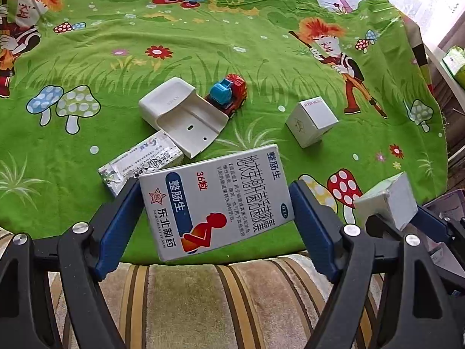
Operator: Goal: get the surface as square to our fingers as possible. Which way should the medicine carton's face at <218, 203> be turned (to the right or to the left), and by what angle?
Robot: turn it 14° to the left
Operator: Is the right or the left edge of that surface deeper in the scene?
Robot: the right edge
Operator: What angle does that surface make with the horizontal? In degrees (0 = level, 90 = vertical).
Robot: 19°
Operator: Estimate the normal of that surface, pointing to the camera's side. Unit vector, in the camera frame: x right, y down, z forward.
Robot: (0.28, -0.08, -0.96)
